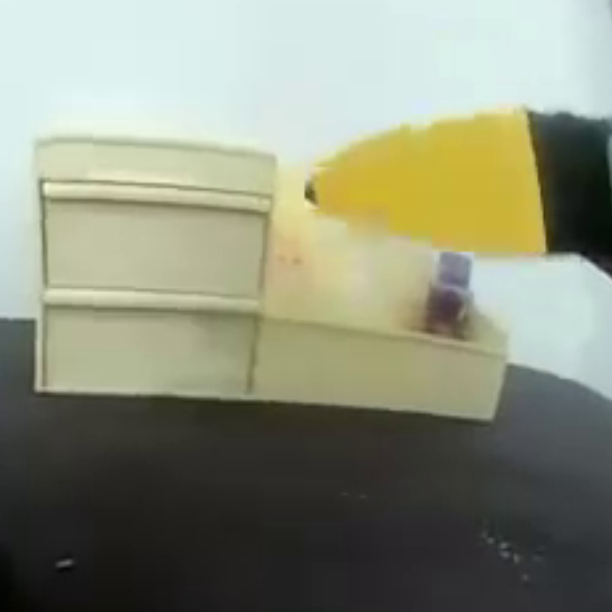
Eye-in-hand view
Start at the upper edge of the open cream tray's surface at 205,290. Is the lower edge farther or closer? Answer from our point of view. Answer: Farther.
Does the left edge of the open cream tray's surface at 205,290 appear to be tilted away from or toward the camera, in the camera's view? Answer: Toward.
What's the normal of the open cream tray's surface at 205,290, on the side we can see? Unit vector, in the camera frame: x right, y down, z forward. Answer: x=0.39, y=0.22, z=-0.90
